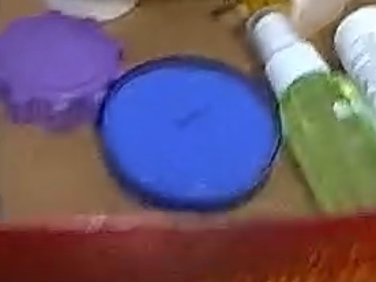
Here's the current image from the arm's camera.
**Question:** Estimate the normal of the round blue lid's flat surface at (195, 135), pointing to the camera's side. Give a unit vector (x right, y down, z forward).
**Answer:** (0.14, -0.54, -0.83)

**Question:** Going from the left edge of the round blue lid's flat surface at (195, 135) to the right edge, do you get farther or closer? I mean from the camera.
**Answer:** Farther

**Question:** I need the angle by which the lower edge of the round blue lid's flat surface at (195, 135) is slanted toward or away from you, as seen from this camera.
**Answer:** 33 degrees toward me

